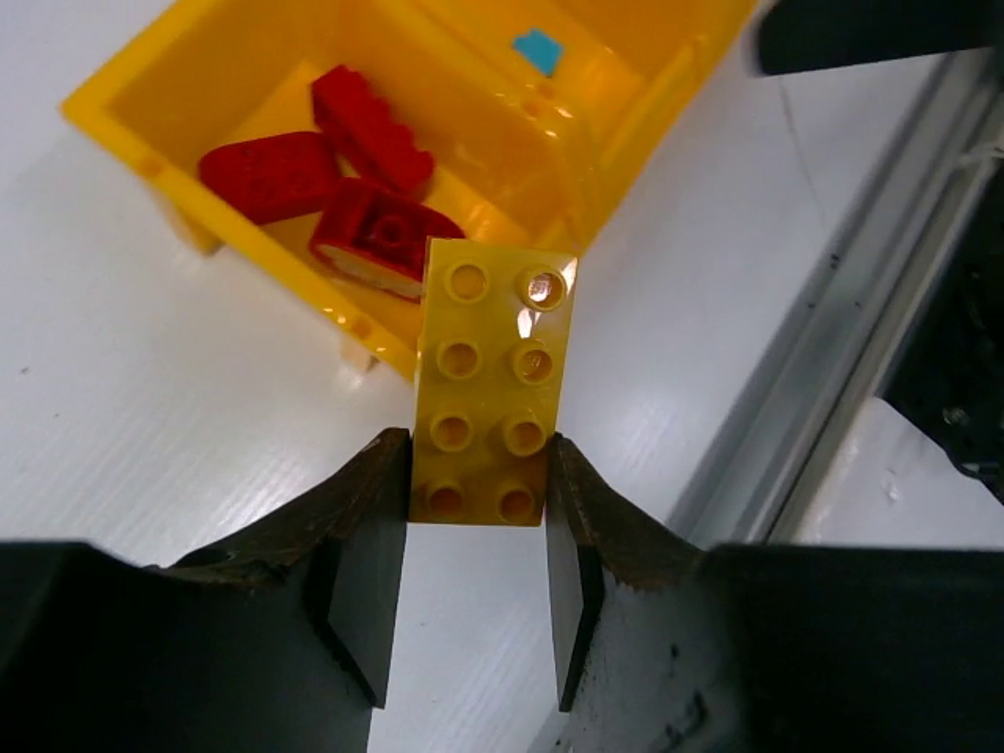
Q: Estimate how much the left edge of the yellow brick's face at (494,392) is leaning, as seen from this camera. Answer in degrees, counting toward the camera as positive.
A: 10
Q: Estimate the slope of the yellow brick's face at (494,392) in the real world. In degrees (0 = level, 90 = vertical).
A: 18°.
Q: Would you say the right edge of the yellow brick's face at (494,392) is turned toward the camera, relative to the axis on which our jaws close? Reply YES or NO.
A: NO
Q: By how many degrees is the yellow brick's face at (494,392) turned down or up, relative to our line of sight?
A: 12° down.
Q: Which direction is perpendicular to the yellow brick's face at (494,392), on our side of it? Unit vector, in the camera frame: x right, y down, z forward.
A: [0.18, 0.17, -0.97]
